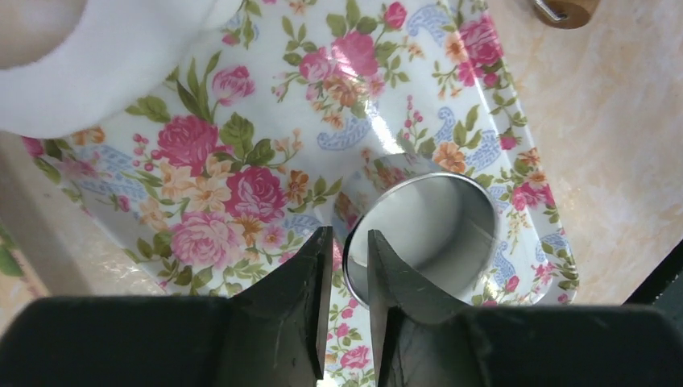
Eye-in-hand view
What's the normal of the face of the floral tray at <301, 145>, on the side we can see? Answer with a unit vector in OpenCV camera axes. [0.33, 0.22, -0.92]
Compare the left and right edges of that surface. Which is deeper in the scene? The right edge
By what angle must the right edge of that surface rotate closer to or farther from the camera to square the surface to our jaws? Turn it closer to the camera by 20 degrees
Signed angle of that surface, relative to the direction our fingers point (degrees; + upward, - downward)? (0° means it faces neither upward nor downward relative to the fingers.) 36
